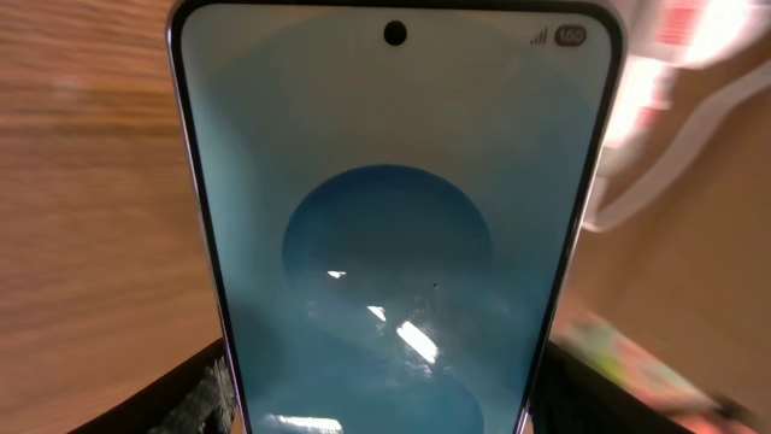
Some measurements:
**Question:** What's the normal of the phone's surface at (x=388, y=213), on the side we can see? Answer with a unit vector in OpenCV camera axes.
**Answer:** [0.01, 0.37, -0.93]

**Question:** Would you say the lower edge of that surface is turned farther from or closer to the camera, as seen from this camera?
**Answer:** Farther.

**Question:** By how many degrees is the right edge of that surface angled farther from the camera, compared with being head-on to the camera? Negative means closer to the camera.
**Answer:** 1

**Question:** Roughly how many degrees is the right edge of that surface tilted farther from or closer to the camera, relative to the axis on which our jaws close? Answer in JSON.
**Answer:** {"direction": "farther", "degrees": 1}

